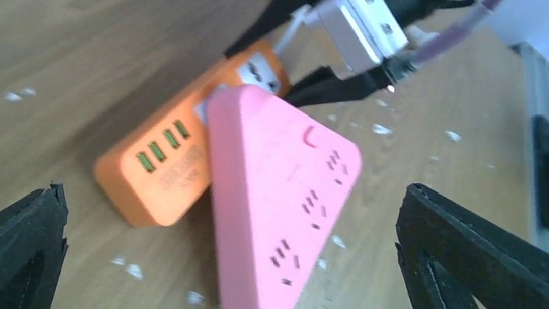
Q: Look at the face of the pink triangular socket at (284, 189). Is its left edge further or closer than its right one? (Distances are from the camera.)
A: closer
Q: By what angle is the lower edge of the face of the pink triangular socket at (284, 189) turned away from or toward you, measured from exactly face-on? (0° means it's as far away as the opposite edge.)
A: 3° toward me
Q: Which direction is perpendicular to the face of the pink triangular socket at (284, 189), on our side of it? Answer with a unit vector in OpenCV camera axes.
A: [0.75, -0.08, -0.65]
